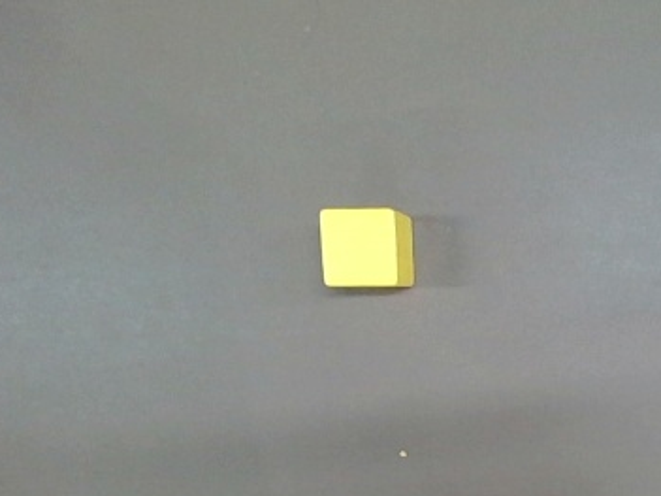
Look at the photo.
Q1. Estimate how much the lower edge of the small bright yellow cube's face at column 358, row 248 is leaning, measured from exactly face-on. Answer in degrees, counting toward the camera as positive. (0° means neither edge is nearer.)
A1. -1

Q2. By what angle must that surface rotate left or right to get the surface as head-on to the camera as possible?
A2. Turn it right by 16°

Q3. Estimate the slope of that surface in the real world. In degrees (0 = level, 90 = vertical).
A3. 5°

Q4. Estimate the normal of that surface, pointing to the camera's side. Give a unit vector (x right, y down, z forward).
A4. (-0.31, 0.02, -0.95)

